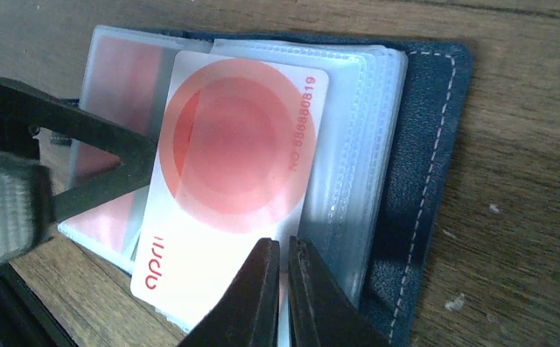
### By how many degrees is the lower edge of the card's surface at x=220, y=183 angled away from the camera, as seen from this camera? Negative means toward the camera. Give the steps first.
Normal (right, down, forward): (-0.40, 0.06, -0.91)
Result: 5

